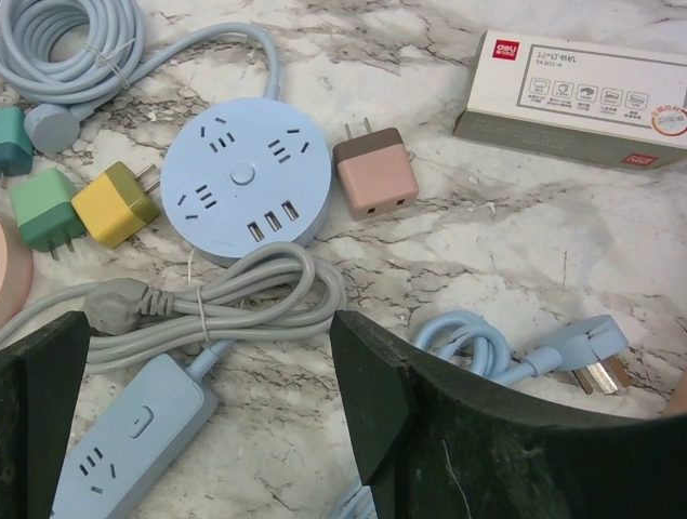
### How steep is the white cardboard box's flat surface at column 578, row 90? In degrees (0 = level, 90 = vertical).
1°.

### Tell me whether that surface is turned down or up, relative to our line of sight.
Up.

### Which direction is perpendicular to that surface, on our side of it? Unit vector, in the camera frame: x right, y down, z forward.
x=0.01, y=-0.23, z=-0.97

